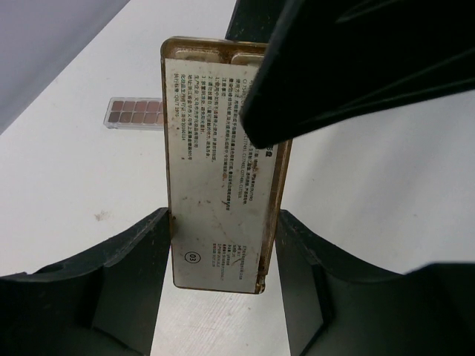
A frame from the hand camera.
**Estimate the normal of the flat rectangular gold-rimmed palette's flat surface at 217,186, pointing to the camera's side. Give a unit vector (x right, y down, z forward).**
(-0.06, 0.50, -0.86)

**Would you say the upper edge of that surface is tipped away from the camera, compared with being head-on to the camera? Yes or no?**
no

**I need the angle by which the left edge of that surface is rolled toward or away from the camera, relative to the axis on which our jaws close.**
4 degrees away

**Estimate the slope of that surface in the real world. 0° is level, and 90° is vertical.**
49 degrees

